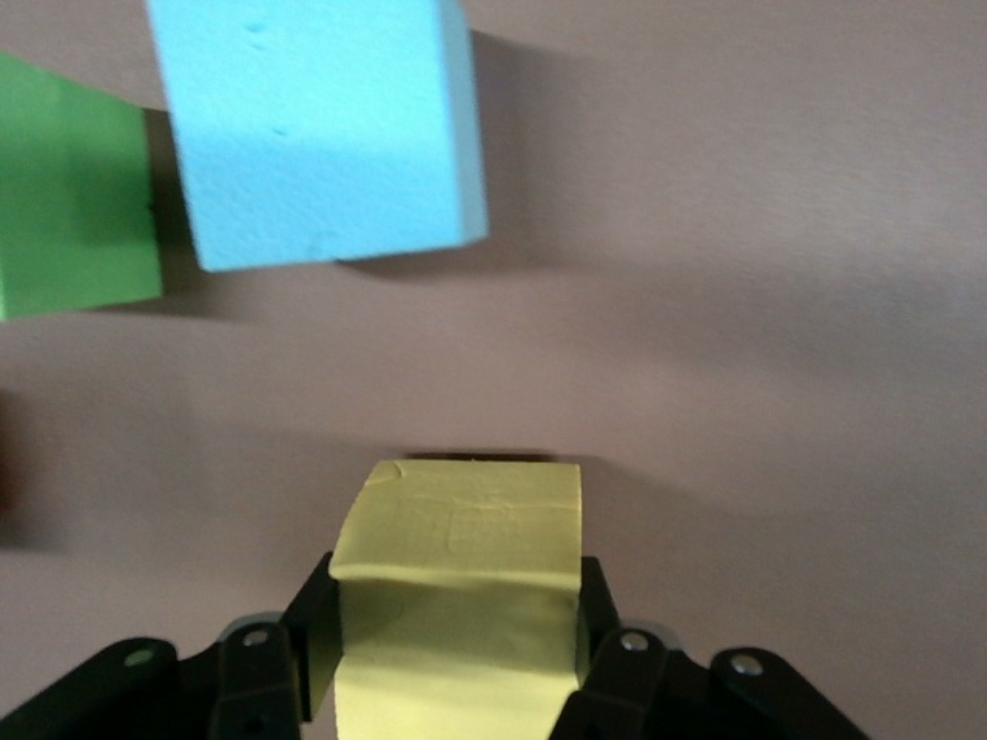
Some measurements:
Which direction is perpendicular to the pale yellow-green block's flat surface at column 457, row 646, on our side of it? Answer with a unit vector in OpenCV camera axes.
(-0.09, 0.23, -0.97)

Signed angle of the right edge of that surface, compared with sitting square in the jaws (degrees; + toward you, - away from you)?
5

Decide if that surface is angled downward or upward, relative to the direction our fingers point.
downward

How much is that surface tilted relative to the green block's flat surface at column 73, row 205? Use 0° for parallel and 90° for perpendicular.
90 degrees

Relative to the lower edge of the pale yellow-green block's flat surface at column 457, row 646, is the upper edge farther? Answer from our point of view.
no

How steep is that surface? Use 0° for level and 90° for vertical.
1 degree

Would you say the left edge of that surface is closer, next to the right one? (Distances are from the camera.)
no

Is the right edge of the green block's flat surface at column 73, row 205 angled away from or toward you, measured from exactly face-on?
away from me

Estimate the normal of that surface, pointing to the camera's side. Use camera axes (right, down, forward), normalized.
(0.99, 0.05, -0.09)

